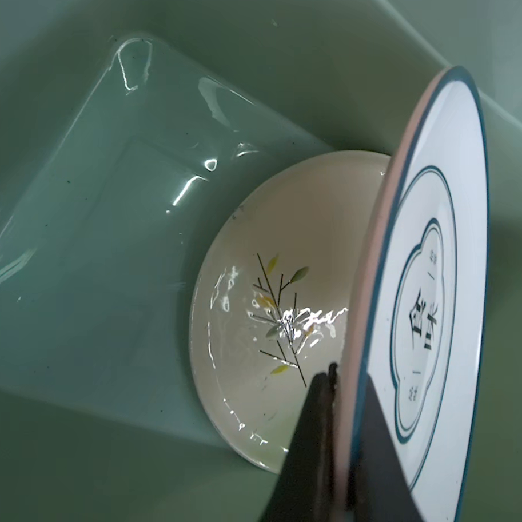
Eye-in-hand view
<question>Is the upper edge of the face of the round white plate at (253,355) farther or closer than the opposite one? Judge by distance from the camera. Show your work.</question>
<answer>Normal (right, down, forward): x=0.20, y=0.16, z=-0.97
Result: Closer</answer>
